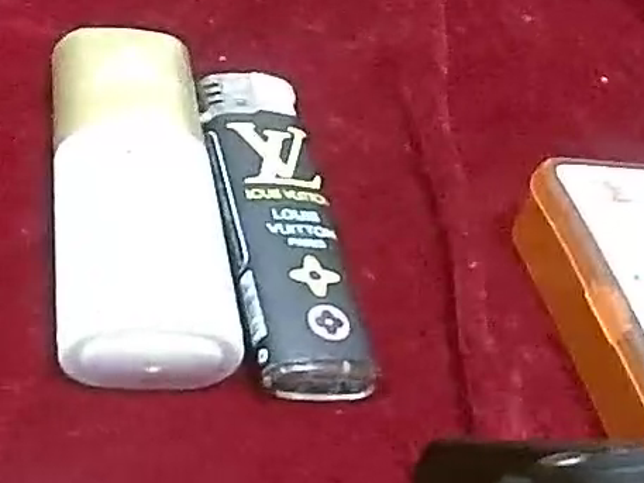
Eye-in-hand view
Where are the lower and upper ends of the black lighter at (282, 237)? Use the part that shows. (324, 409) and (236, 66)
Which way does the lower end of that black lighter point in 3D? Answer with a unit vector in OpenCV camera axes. [0.21, 0.75, -0.62]
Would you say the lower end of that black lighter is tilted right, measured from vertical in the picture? Yep
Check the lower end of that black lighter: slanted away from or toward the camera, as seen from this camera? Toward the camera
